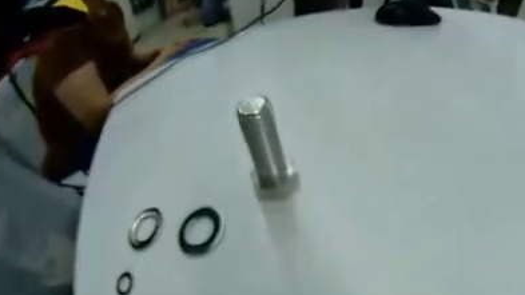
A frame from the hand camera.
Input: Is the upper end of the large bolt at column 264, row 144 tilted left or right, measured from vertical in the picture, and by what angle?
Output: 17° left.
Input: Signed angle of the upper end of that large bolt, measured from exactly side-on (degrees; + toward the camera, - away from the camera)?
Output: 39
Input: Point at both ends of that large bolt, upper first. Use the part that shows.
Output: column 250, row 97 and column 279, row 191
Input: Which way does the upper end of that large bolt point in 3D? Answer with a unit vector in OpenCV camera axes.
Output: x=-0.26, y=-0.74, z=-0.62
